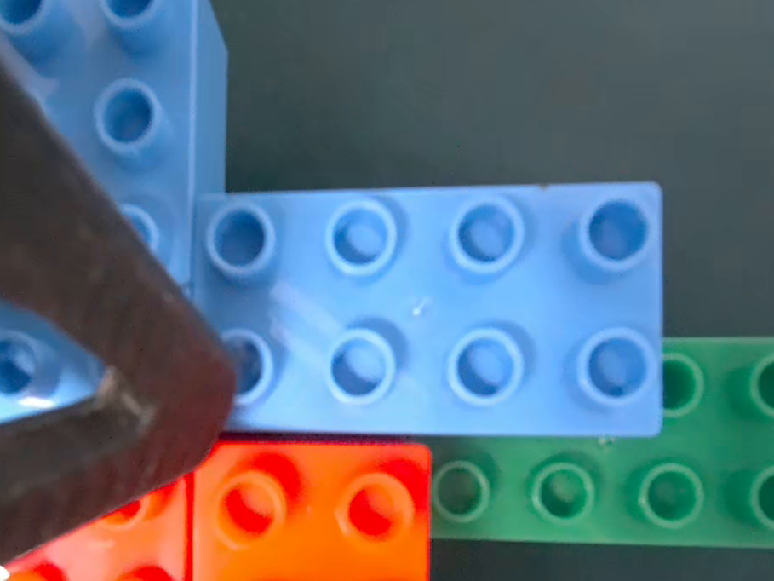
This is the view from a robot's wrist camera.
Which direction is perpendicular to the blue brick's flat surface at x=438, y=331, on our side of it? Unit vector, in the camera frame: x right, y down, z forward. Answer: (0.03, -0.28, -0.96)
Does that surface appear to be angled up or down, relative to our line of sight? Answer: up
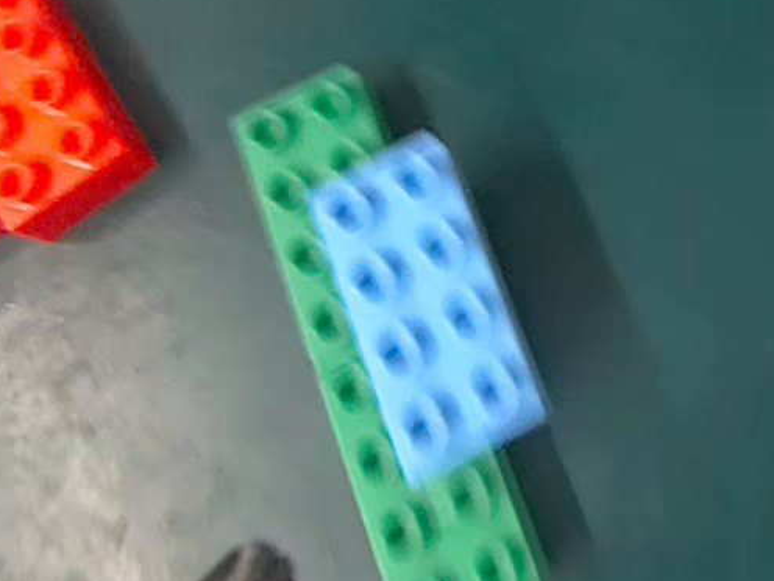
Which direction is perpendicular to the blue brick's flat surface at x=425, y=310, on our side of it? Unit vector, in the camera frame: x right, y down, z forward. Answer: (-0.22, -0.14, -0.96)
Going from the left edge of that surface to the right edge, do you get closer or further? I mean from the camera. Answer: closer
